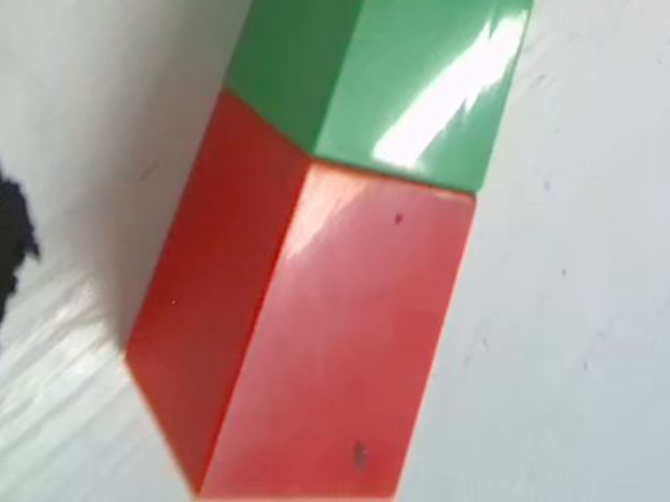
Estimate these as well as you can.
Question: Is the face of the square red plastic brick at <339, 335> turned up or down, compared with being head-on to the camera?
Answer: Down.

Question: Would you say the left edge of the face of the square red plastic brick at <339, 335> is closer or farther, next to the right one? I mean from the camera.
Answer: Closer.

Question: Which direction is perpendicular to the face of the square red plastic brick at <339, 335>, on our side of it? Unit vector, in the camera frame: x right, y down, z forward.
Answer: [0.45, 0.41, -0.79]

